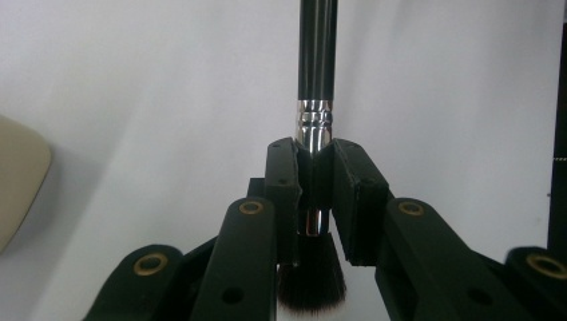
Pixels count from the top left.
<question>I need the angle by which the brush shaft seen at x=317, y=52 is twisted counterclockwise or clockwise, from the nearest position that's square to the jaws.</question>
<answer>CW by 1 degree</answer>
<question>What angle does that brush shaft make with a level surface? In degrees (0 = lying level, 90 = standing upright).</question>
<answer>25 degrees</answer>
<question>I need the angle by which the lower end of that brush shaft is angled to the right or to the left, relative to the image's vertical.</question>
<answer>left by 2 degrees</answer>
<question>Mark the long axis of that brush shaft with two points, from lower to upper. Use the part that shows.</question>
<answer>x=315, y=100 and x=319, y=0</answer>
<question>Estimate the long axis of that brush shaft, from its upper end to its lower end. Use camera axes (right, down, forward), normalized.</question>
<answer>(-0.02, 0.98, 0.20)</answer>
